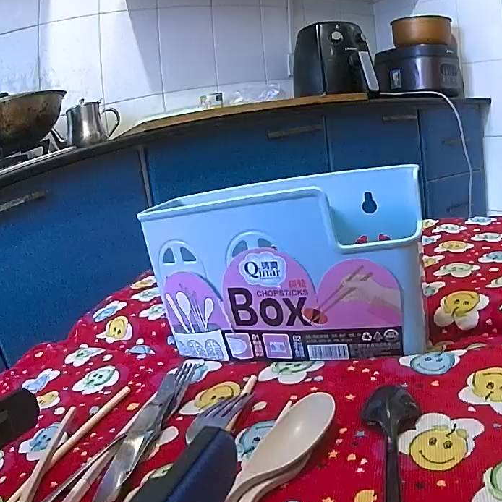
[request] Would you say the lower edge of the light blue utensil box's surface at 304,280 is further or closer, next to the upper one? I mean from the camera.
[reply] Further.
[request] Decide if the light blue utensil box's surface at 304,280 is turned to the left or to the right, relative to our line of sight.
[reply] Left.
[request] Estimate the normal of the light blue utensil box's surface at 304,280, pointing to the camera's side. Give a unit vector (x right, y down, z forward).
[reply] x=-0.36, y=0.31, z=-0.88
